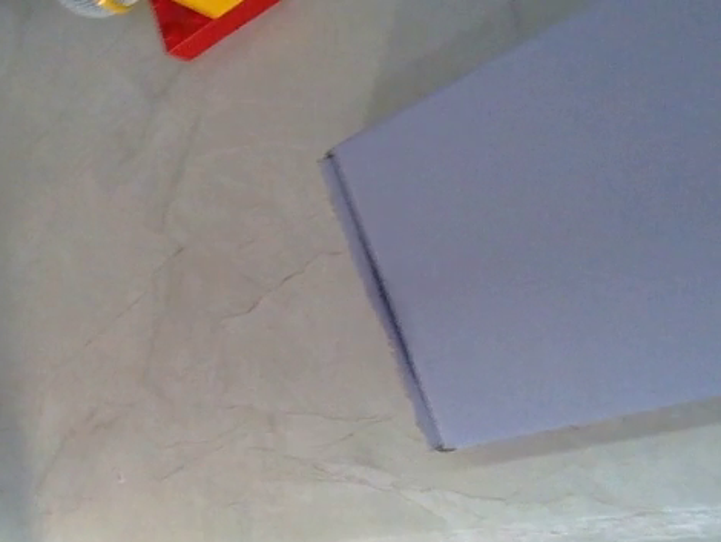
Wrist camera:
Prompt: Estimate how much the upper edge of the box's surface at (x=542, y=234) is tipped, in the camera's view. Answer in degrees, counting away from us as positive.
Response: -3

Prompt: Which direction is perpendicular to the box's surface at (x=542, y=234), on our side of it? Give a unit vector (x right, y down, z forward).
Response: [-0.34, 0.09, -0.94]

